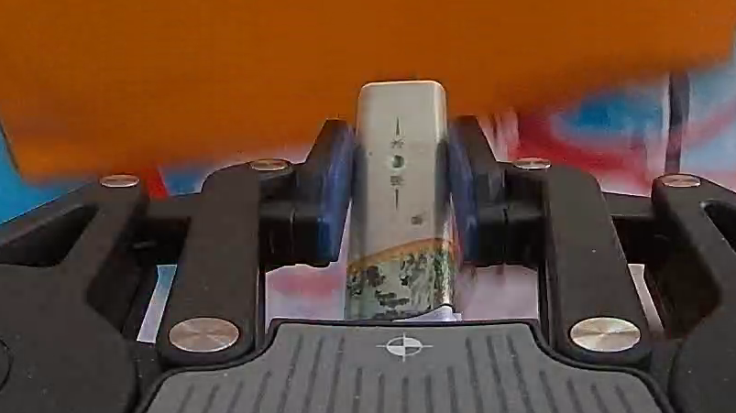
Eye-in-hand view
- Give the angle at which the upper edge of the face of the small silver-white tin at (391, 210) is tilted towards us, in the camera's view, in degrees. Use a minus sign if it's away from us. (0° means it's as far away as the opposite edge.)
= -21
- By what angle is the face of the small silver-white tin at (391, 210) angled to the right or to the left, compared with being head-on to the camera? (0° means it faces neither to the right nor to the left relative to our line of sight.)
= 9° left
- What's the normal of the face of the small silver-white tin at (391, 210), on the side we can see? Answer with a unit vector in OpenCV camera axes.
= (-0.18, -0.36, -0.92)
